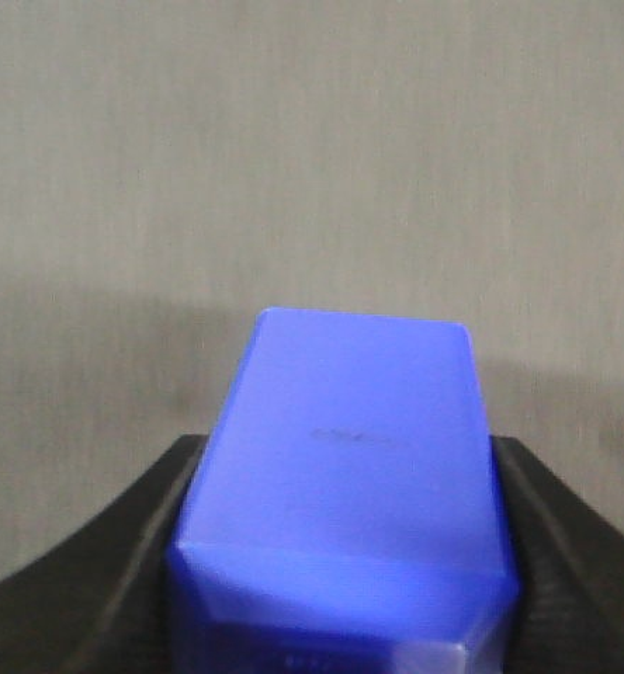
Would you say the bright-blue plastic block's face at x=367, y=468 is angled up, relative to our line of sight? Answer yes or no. Yes.
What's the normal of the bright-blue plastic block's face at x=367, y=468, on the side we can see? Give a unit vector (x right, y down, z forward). (0.03, -0.88, -0.47)
